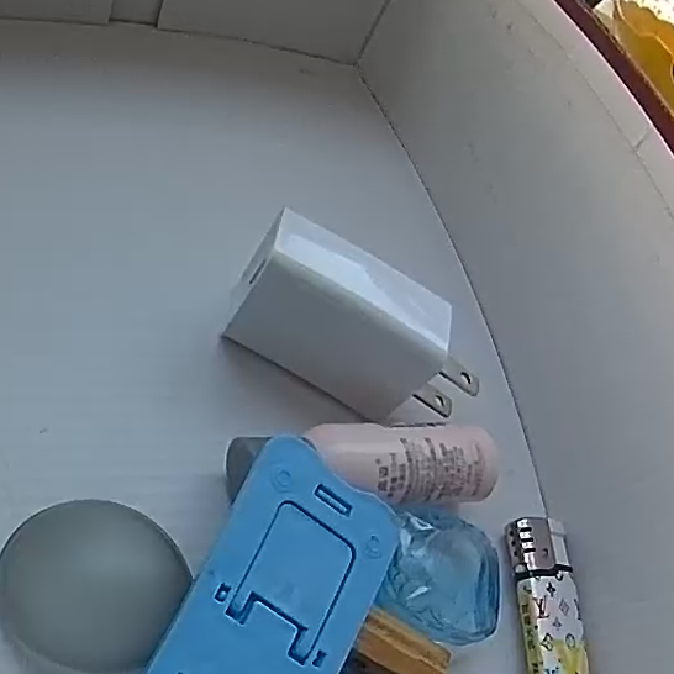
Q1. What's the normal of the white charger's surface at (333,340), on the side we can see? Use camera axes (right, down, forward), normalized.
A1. x=-0.20, y=0.68, z=-0.70

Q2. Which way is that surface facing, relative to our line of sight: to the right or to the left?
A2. To the left

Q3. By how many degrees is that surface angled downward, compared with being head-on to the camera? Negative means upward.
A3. 44

